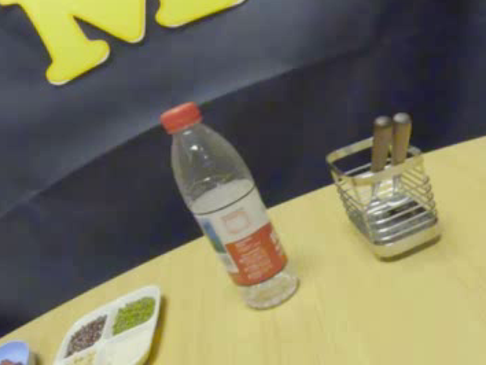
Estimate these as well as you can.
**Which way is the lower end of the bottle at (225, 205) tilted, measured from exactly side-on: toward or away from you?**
away

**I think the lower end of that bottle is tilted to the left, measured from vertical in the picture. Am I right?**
no

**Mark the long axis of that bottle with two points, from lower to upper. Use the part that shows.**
(278, 304) and (174, 108)

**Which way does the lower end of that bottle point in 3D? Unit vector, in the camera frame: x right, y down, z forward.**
x=0.39, y=0.90, z=0.17

